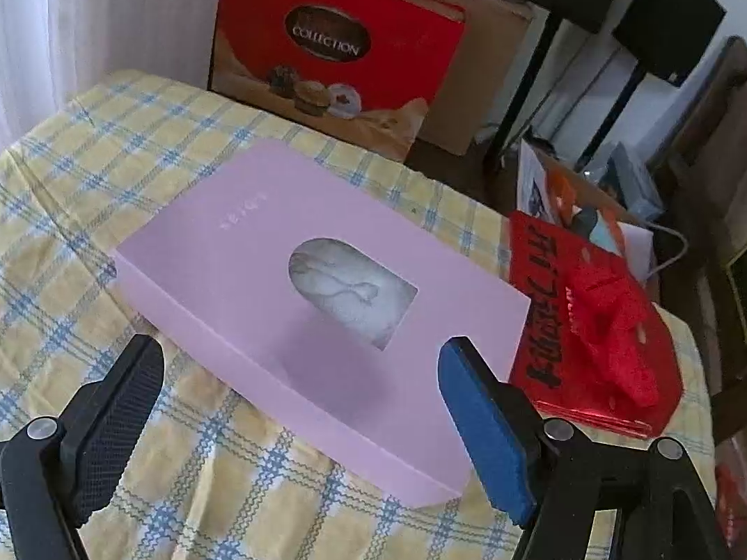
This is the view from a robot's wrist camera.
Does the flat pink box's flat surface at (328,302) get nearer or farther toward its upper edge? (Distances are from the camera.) Farther.
